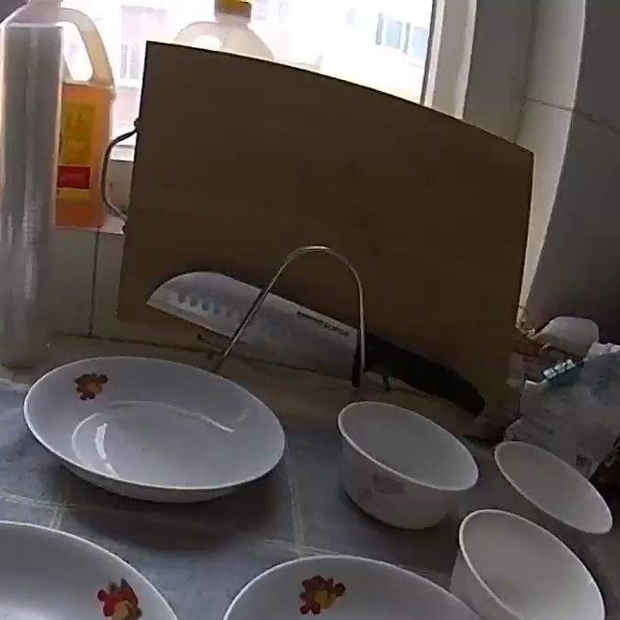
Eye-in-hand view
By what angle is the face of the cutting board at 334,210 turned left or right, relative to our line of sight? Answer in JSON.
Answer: {"direction": "right", "degrees": 17}
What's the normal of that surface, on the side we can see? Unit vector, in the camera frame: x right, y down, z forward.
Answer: (0.24, 0.02, -0.97)
